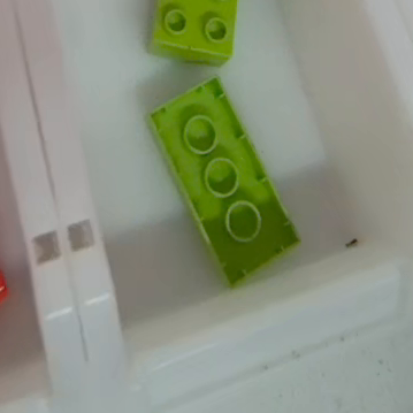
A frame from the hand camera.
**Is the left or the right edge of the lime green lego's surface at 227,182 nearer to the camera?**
the left edge

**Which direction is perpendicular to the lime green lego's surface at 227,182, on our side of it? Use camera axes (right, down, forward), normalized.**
(0.19, -0.05, -0.98)

